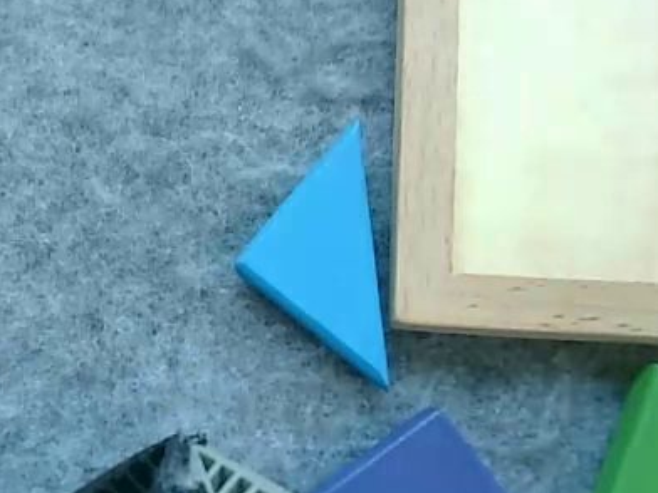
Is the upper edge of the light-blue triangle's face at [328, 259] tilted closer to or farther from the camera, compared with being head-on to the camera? farther
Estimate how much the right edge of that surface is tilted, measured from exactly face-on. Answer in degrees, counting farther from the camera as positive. 2
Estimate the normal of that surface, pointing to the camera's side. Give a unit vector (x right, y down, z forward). (0.04, -0.26, -0.96)
